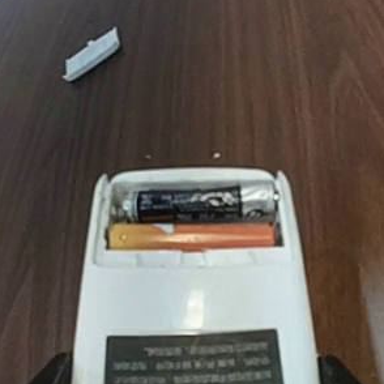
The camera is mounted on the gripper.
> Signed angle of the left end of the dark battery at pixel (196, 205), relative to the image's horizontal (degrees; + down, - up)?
2
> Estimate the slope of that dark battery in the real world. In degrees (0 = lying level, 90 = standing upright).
24 degrees
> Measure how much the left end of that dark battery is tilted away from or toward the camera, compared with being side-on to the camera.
4 degrees away
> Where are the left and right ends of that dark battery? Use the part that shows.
(115, 207) and (277, 202)
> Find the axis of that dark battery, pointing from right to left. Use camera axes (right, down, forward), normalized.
[-1.00, 0.04, 0.07]
